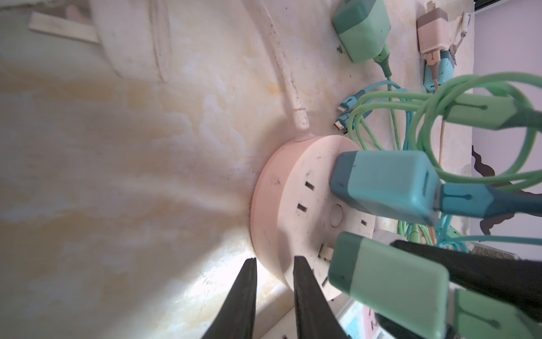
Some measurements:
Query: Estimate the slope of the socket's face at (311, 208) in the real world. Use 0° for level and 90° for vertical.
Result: 1 degree.
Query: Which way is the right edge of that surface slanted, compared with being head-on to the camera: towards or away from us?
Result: Away.
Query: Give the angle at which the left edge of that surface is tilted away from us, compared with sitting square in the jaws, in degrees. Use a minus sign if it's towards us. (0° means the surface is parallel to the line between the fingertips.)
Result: -34
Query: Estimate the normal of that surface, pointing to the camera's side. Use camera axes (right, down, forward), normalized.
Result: x=0.55, y=0.07, z=-0.83
